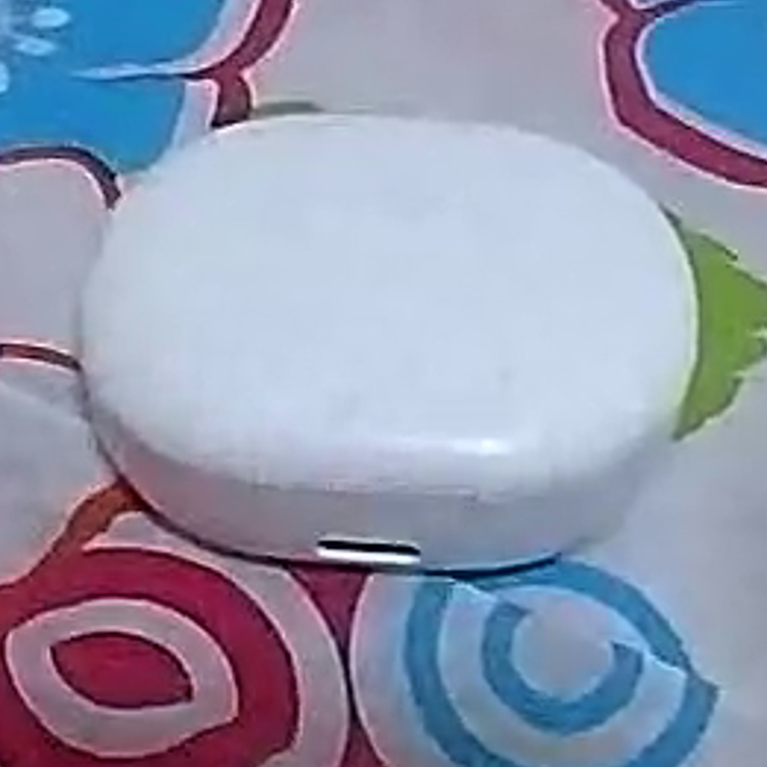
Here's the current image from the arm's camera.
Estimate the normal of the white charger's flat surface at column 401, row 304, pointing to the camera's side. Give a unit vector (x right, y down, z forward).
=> x=0.02, y=-0.61, z=-0.79
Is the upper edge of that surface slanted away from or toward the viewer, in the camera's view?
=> Away
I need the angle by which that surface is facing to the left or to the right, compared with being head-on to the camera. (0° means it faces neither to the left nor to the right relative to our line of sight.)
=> Right by 2 degrees
